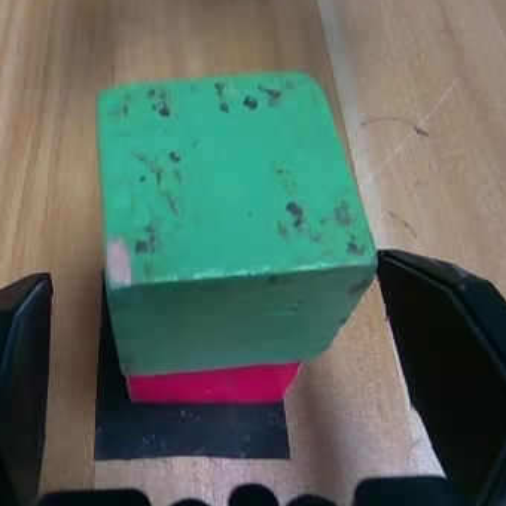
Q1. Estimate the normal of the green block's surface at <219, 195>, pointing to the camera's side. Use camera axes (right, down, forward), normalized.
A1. (0.15, -0.51, -0.85)

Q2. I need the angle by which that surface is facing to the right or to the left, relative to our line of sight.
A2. 7 degrees to the right

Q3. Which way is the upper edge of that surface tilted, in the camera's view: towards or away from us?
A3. Away from us

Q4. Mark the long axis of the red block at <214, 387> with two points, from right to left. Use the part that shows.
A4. <303, 383> and <127, 391>

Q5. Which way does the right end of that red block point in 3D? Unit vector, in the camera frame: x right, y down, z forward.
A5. (1.00, -0.07, 0.05)

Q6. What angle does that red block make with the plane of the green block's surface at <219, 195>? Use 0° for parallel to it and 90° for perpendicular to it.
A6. 8 degrees

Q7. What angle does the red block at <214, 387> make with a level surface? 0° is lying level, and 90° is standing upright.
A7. 8 degrees

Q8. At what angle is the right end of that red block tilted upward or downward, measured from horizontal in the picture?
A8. 3 degrees upward

